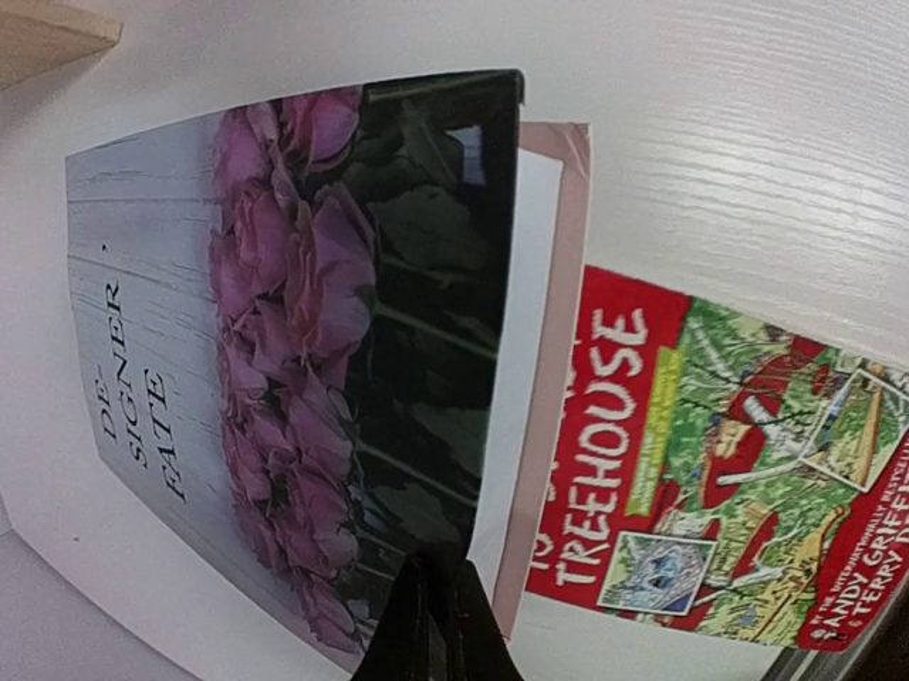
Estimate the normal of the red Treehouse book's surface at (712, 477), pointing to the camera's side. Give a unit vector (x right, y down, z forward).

[-0.27, 0.25, -0.93]

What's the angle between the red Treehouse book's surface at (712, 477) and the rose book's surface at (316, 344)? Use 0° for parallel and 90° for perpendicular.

16°

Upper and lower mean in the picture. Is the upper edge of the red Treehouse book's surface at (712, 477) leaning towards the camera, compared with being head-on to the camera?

Yes

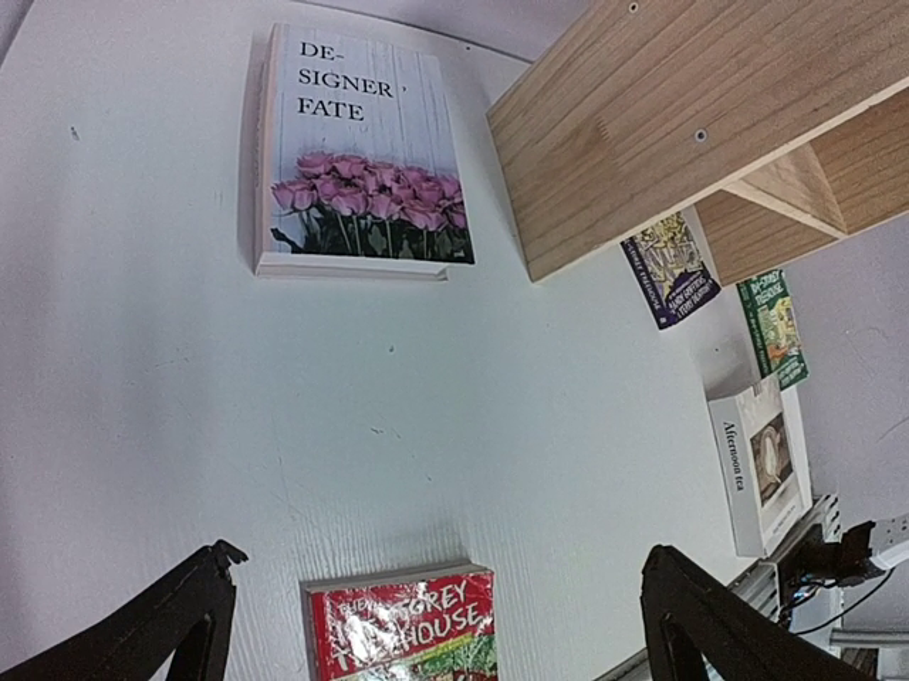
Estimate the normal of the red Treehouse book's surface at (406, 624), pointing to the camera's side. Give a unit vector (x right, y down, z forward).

[0.45, -0.22, -0.86]

